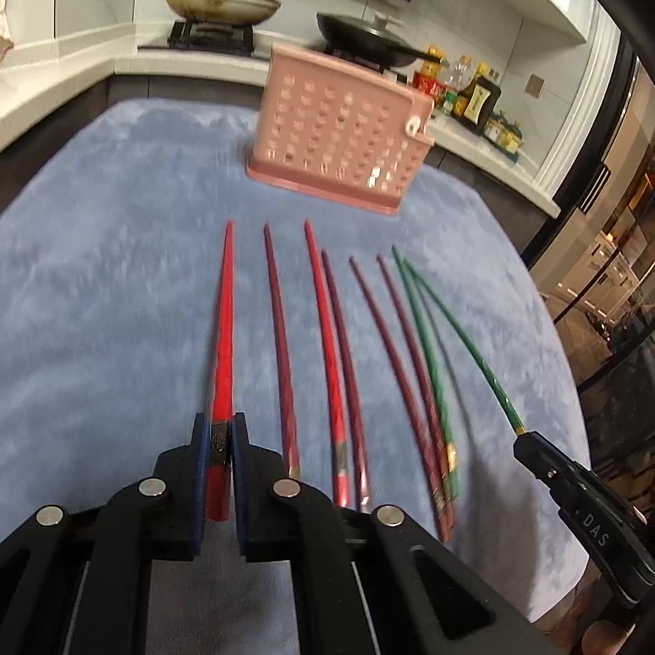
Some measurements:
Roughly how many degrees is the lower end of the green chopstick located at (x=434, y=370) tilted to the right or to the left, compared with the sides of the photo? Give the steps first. Ends: lower (x=454, y=499); upper (x=394, y=246)
Result: Right by 13 degrees
